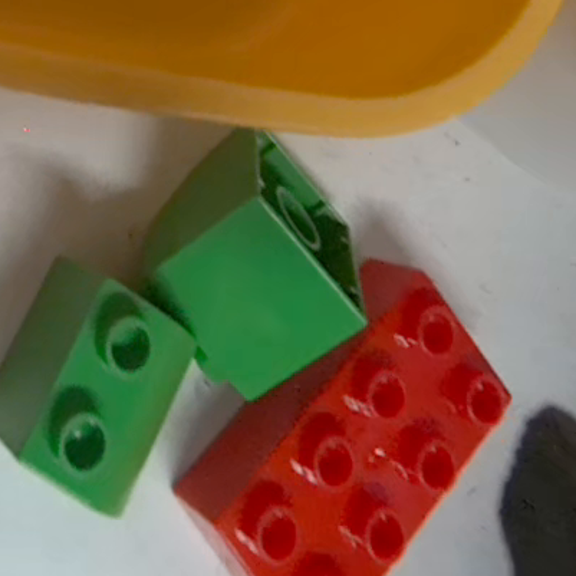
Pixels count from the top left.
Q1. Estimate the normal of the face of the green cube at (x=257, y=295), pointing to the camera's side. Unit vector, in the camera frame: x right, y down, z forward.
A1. [0.02, 0.55, -0.84]

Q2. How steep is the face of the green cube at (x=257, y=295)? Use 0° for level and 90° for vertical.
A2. 37°

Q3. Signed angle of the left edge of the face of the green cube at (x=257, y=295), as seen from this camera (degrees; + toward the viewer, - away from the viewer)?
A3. 0

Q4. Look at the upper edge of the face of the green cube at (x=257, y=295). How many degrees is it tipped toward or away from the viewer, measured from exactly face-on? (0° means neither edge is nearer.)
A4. Toward by 34°

